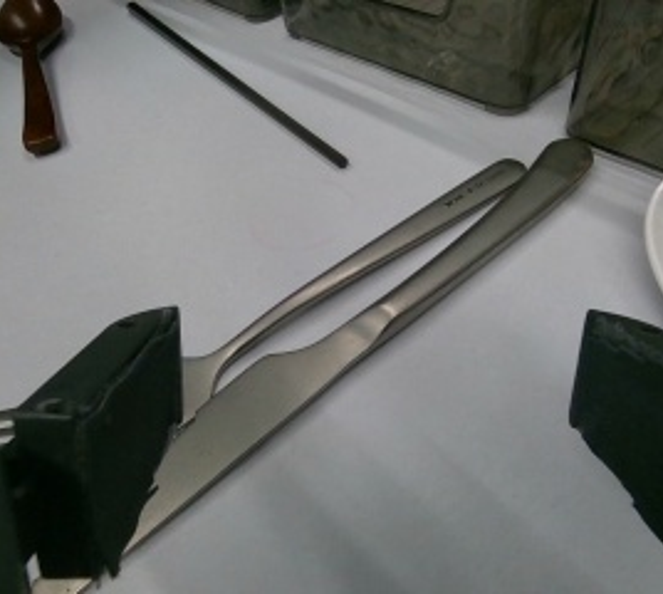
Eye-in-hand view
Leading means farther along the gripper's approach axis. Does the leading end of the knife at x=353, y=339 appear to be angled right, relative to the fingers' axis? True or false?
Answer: true
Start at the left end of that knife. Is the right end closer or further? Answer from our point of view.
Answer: further
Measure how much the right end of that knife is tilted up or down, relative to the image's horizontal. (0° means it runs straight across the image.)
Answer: 37 deg up
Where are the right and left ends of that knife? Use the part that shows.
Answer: x=596, y=157 and x=109, y=521
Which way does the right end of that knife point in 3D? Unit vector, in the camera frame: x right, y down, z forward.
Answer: x=0.78, y=-0.55, z=0.31
